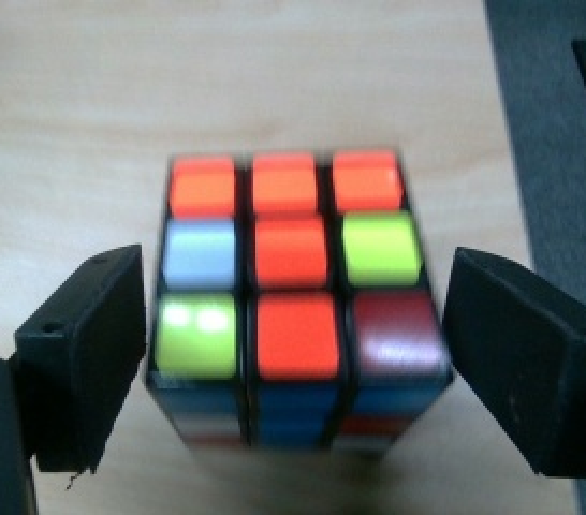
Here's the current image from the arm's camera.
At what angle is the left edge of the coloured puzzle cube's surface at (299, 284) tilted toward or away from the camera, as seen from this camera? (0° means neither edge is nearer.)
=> 4 degrees toward the camera.
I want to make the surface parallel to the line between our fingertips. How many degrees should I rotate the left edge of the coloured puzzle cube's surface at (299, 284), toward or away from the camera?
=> Turn it 2 degrees toward the camera.
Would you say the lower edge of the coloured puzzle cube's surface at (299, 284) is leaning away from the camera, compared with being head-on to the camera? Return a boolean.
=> False
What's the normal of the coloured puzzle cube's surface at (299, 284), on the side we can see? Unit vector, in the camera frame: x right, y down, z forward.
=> x=0.05, y=-0.49, z=-0.87
